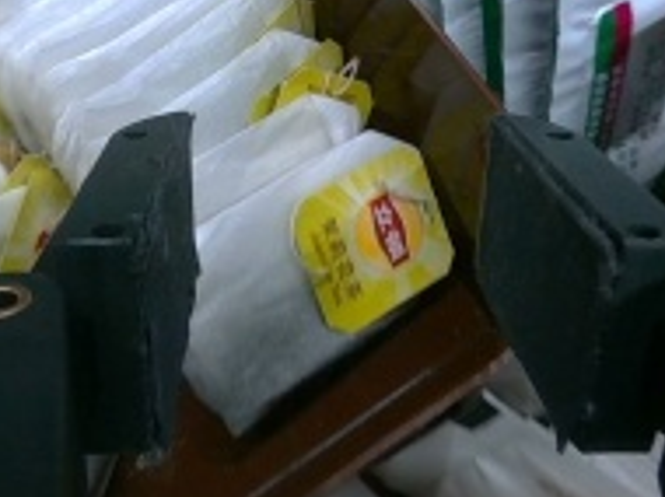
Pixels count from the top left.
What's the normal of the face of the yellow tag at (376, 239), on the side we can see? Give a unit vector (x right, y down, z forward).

(0.48, 0.06, -0.88)

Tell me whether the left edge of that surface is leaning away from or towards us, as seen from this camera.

towards

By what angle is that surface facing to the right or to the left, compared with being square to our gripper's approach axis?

26 deg right

